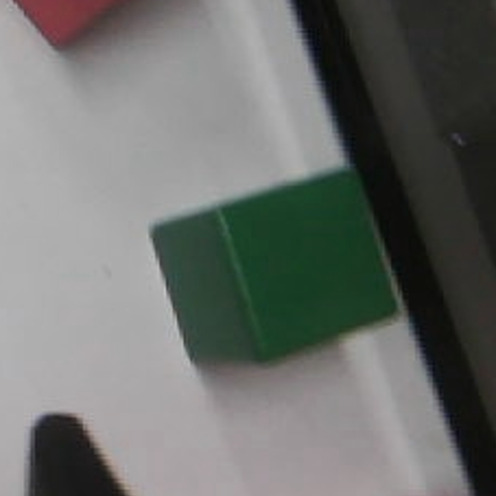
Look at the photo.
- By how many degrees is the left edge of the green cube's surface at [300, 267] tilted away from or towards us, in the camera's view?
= Towards us by 29 degrees
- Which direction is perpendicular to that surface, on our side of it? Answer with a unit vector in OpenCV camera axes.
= (0.44, -0.09, -0.89)
